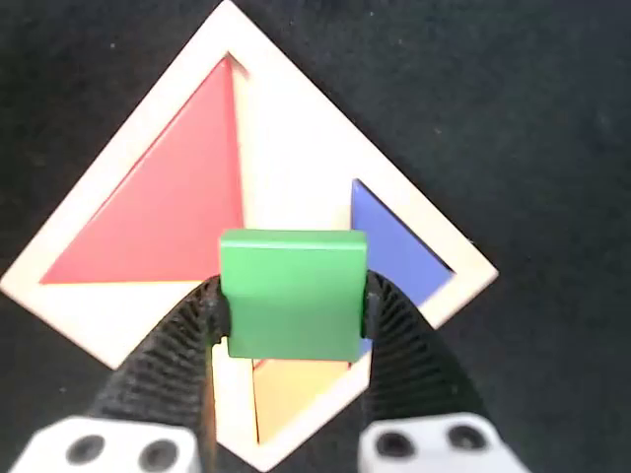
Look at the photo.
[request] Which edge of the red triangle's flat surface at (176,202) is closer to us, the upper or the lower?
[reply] the upper edge
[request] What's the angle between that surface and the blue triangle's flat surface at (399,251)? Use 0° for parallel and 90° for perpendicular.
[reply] 4°
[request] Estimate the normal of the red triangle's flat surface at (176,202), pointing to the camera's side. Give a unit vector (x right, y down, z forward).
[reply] (0.08, 0.34, -0.94)
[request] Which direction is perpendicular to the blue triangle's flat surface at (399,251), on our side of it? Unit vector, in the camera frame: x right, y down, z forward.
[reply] (0.02, 0.34, -0.94)
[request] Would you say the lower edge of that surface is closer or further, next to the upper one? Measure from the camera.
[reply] further
